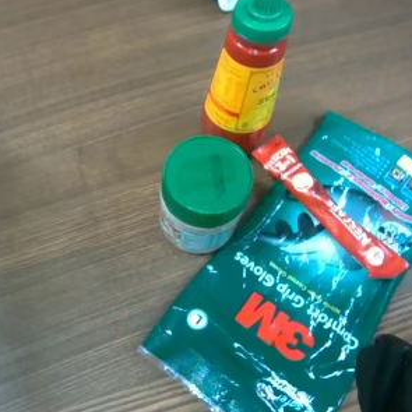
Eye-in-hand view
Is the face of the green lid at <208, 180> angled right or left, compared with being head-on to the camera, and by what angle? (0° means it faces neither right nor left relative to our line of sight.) 6° right.
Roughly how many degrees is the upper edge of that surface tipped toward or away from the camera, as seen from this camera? 28° away.
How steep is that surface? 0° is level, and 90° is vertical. 2°.
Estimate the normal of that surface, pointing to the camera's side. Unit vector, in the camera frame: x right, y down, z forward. (0.09, -0.41, -0.91)
